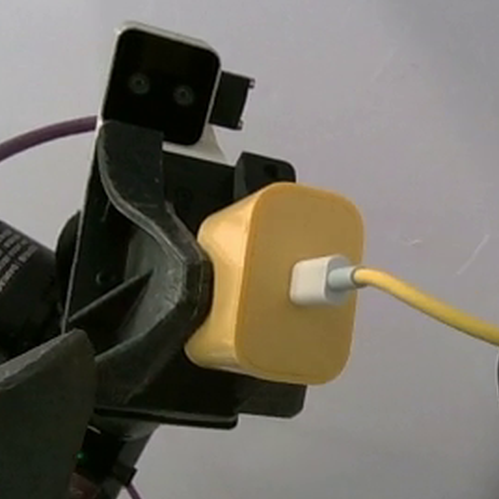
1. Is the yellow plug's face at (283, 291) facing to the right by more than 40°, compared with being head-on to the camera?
no
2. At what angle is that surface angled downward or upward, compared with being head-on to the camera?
2° up
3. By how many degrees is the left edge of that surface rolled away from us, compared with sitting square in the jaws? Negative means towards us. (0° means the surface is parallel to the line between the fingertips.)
-23
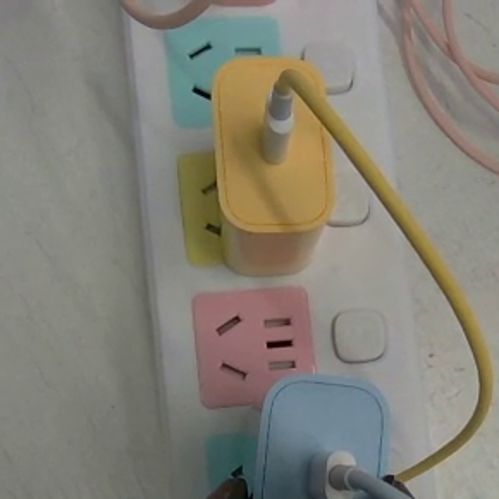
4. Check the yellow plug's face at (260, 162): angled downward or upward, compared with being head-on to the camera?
up
